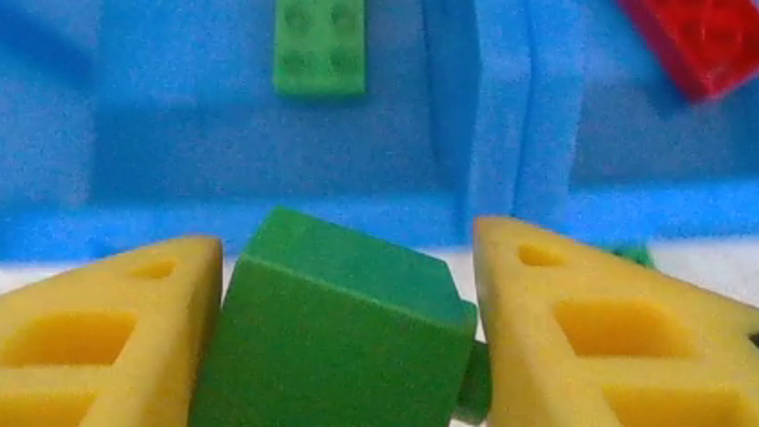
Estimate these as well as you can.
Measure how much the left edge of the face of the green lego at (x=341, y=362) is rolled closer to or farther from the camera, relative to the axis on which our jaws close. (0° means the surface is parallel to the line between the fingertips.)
3 degrees farther.
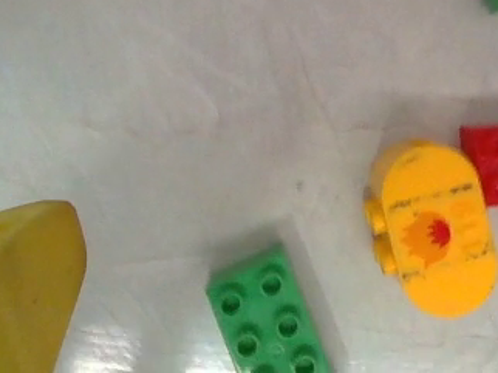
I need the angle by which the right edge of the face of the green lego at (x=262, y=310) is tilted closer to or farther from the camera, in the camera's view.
4 degrees farther.
